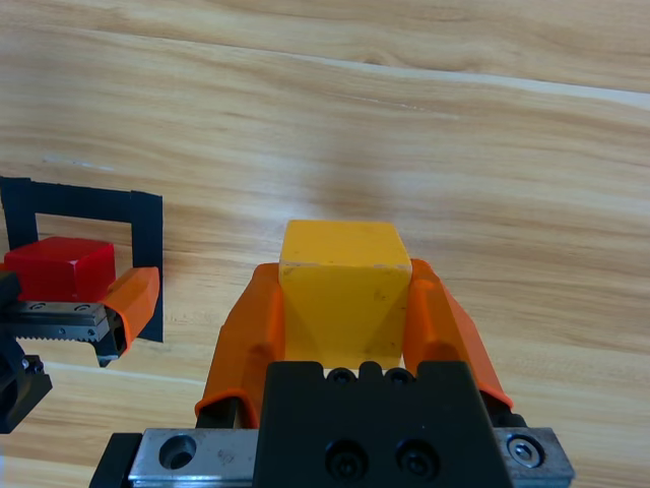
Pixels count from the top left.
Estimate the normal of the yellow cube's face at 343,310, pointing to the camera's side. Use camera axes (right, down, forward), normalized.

(-0.02, 0.43, -0.90)

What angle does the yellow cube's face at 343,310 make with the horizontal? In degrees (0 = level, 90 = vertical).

9°

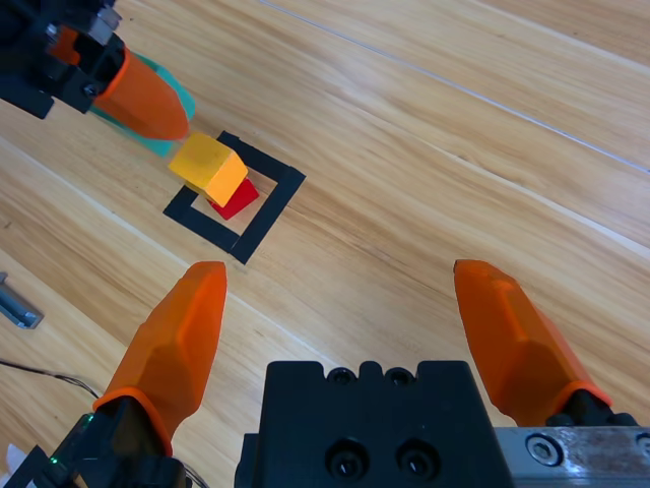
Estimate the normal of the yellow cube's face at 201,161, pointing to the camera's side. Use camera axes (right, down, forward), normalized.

(-0.11, -0.29, -0.95)

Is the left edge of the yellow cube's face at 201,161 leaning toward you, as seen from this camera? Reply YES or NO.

NO

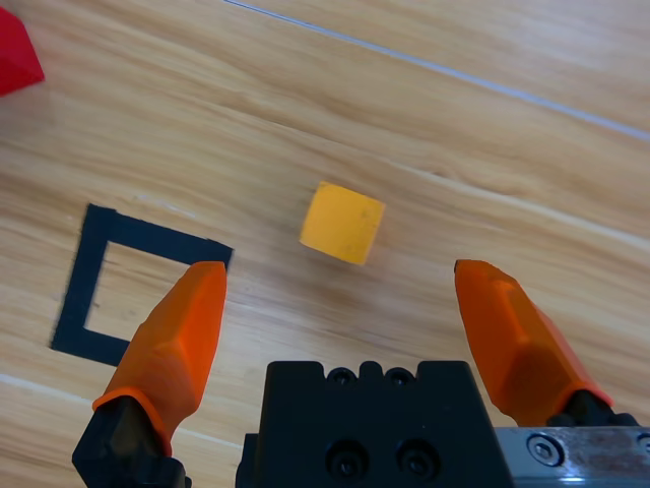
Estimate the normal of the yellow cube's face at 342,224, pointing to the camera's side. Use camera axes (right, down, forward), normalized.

(0.00, 0.05, -1.00)

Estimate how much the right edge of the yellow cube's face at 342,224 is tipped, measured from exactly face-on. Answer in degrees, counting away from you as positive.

3

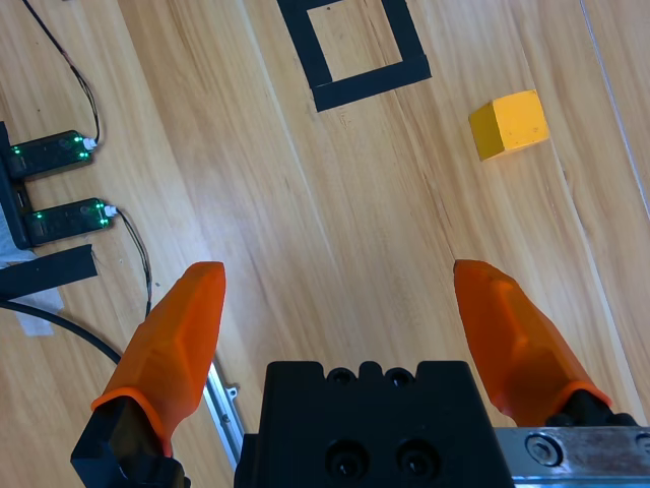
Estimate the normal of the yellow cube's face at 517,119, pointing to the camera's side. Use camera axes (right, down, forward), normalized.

(0.10, -0.01, -0.99)

